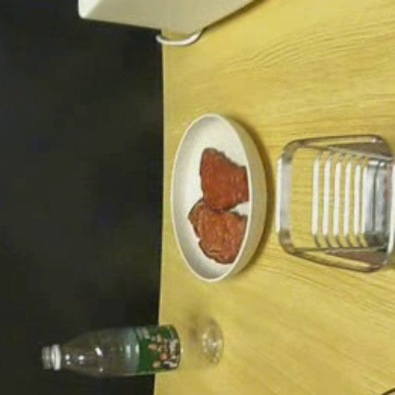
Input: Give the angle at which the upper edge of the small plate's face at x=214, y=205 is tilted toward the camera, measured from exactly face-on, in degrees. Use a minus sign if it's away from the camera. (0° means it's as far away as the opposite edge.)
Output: 7
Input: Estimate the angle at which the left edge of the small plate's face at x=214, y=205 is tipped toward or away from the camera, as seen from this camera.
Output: 62 degrees away from the camera
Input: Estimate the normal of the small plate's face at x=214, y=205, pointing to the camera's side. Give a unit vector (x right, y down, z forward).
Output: (-0.90, 0.05, -0.44)
